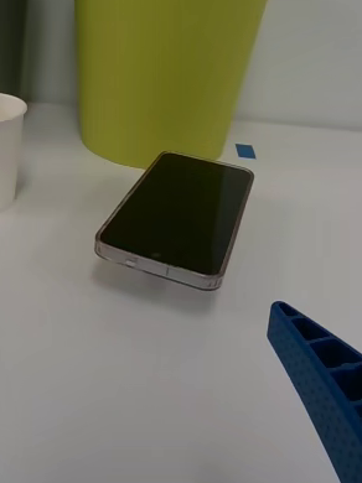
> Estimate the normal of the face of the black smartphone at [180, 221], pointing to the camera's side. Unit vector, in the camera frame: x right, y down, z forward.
[0.17, -0.82, -0.55]
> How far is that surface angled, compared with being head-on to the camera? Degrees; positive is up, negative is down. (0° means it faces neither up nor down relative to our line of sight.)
58
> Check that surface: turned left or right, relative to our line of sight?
right
